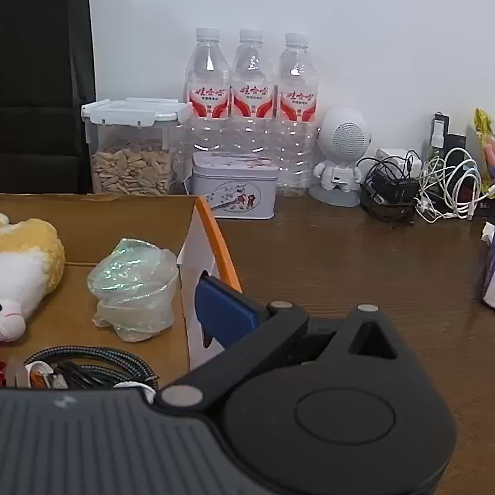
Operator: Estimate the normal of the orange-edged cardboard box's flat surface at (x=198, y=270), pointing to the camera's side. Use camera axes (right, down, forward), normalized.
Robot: (-0.91, -0.18, -0.36)
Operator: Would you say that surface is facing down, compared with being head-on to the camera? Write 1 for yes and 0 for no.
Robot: 0
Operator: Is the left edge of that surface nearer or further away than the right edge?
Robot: Further away.
